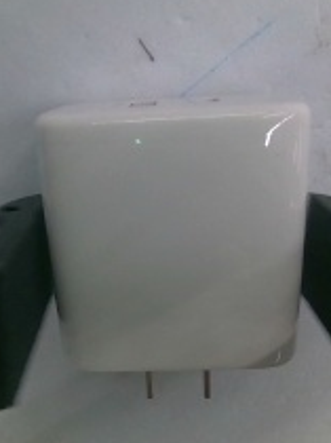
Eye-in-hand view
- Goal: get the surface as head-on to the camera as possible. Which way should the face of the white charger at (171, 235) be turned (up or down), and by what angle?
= turn it 19° up
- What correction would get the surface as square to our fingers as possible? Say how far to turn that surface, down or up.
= 0°
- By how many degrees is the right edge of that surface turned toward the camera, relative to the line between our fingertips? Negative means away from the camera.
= 4
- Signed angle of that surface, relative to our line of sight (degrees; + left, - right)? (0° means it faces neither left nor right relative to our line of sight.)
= 0
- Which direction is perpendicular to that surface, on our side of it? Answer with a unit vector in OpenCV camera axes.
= [-0.01, 0.30, -0.95]
